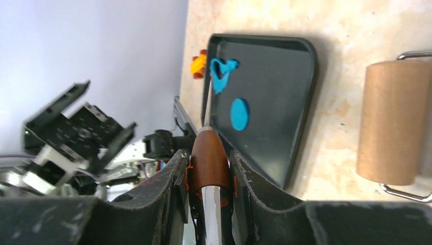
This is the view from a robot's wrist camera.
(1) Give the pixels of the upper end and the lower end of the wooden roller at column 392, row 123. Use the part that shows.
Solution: column 395, row 60 and column 389, row 184
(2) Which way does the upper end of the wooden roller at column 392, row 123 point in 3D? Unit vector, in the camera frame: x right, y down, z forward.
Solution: x=-0.03, y=-0.99, z=-0.09
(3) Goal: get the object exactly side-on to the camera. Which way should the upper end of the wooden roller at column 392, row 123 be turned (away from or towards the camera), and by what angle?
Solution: Turn it away from the camera by 6°.
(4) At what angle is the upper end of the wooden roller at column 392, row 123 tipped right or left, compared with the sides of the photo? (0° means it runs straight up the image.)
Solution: Right by 3°.
